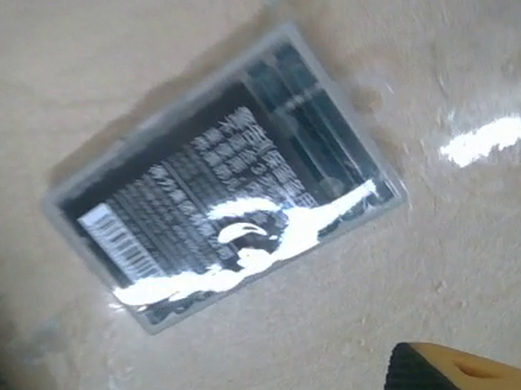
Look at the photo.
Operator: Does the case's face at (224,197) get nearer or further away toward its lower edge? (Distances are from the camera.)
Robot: further away
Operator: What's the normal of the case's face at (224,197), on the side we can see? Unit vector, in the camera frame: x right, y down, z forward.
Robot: [-0.03, 0.48, -0.88]
